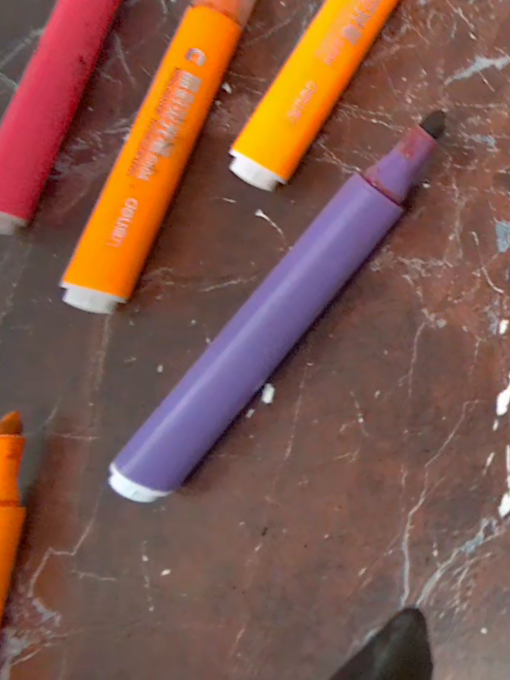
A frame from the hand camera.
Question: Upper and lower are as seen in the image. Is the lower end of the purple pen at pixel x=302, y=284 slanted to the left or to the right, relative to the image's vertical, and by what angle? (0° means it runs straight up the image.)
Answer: left by 39°

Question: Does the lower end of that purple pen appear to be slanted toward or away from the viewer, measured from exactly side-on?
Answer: away

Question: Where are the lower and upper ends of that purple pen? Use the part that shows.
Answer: x=127, y=498 and x=443, y=113

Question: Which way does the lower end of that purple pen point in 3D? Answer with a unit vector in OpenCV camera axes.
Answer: [-0.55, 0.76, 0.34]

